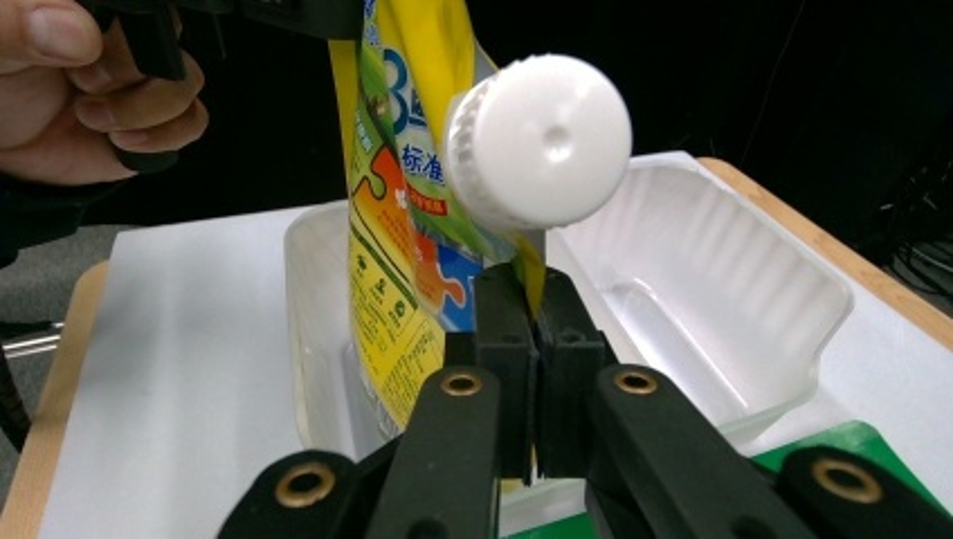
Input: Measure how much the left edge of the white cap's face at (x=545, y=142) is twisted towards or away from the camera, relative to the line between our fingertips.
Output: 4 degrees towards
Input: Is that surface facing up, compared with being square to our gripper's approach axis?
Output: Yes
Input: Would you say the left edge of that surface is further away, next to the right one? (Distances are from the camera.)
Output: No
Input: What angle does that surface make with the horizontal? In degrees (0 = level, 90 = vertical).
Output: 55 degrees
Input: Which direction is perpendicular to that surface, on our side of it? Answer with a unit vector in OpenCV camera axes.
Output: x=0.08, y=0.15, z=-0.99
